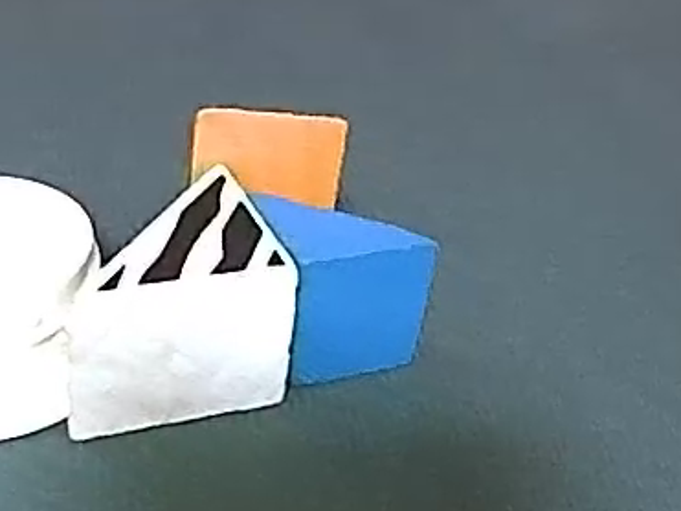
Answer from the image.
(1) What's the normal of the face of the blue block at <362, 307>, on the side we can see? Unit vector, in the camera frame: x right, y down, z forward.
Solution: [0.41, 0.53, -0.75]
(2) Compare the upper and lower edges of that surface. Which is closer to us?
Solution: upper
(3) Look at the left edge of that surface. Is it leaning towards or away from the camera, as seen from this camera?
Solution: towards
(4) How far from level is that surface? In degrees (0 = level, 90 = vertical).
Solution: 90 degrees
